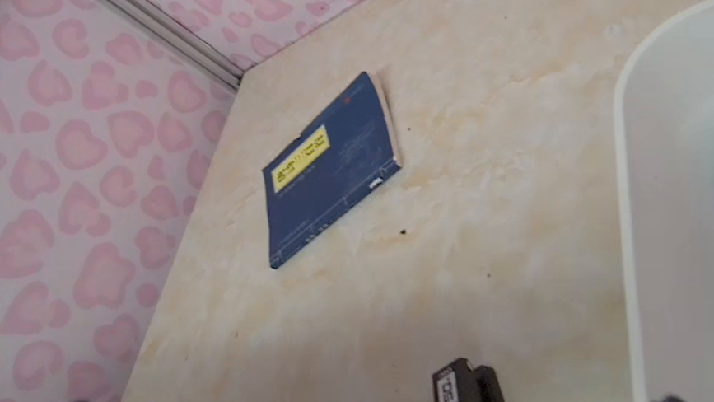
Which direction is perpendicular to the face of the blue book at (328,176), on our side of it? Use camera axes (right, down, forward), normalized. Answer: x=-0.69, y=-0.35, z=-0.64
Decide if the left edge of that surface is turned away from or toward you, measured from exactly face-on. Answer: Away.
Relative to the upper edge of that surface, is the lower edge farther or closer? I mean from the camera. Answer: Closer.
